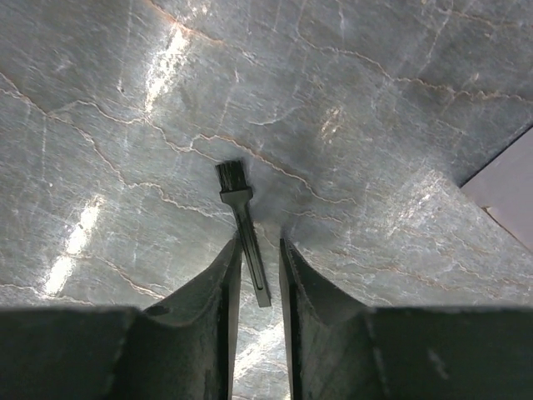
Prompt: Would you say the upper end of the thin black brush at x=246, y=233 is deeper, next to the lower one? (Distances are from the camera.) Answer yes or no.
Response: no

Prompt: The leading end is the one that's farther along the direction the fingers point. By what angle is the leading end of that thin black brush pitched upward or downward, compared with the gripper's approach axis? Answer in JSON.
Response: {"direction": "up", "degrees": 69}

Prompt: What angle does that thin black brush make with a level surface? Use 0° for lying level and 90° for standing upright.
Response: 1°

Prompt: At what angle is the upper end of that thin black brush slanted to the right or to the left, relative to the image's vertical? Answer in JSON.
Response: {"direction": "left", "degrees": 15}

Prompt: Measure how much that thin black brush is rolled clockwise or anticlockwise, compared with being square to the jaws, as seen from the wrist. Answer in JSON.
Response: {"direction": "anticlockwise", "degrees": 12}

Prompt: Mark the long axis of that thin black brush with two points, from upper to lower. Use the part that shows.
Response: x=227, y=161 and x=266, y=307

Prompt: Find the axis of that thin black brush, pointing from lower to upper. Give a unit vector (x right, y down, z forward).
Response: [-0.19, -0.86, -0.47]

